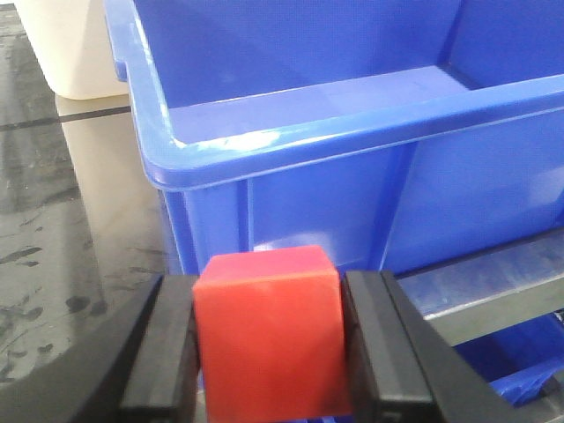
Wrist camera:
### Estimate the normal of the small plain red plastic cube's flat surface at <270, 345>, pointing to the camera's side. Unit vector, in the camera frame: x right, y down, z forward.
(0.10, 0.11, -0.99)

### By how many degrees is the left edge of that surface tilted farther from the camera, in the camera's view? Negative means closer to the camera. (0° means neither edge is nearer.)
-4

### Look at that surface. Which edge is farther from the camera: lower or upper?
Lower.

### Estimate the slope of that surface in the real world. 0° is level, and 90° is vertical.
52°.

